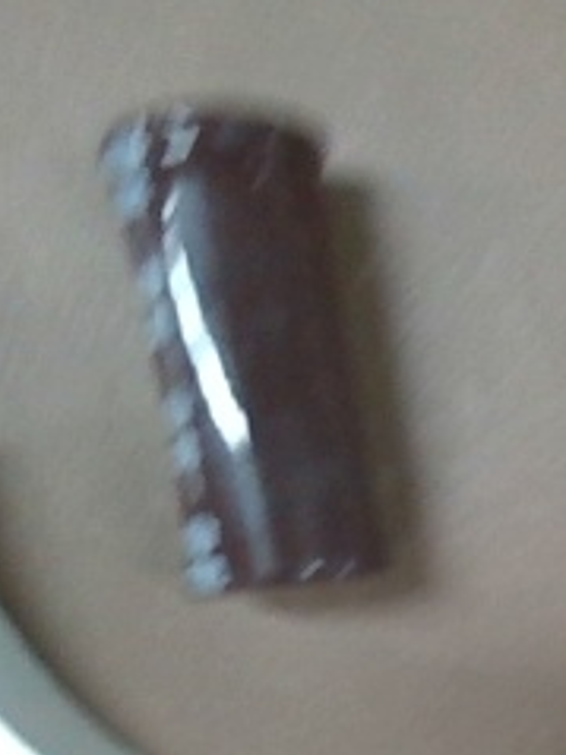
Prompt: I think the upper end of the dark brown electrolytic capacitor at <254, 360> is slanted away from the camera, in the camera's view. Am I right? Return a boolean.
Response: True

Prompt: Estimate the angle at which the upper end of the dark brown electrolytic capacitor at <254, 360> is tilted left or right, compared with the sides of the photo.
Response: Left by 10 degrees.

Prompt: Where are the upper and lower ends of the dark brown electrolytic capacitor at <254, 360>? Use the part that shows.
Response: <209, 107> and <294, 585>

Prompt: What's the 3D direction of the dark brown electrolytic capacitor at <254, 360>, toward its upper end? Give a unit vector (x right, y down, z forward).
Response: (-0.13, -0.97, 0.20)

